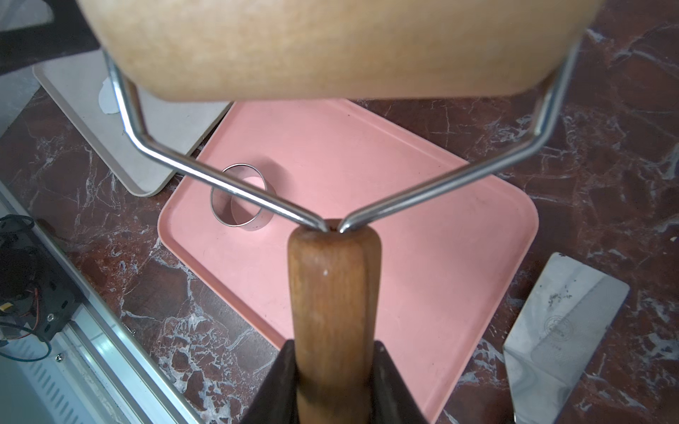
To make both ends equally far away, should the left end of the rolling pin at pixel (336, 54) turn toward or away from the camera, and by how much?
turn it toward the camera by 2°
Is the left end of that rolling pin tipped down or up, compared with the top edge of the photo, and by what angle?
down by 2°
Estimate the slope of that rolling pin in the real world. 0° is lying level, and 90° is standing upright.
7°
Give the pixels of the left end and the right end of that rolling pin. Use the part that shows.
(102, 60) and (584, 47)
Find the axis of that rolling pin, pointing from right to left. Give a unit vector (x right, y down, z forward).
(-1.00, -0.01, 0.02)
